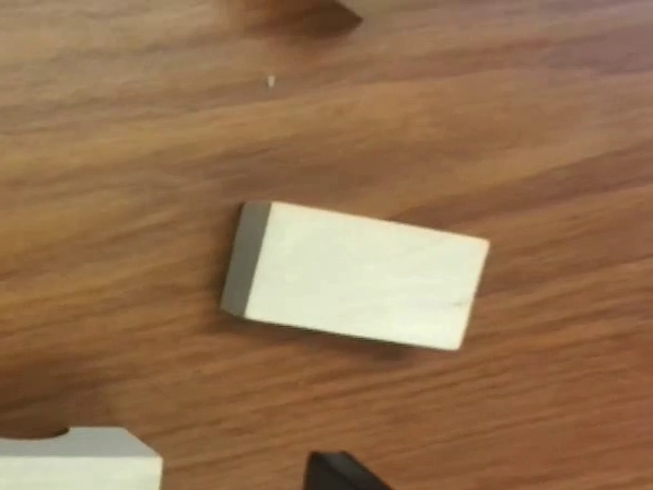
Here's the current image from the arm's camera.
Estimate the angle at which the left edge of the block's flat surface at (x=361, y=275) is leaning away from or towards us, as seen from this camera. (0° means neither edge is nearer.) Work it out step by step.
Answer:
Normal (right, down, forward): [0.49, 0.07, -0.87]
Result: Towards us by 32 degrees
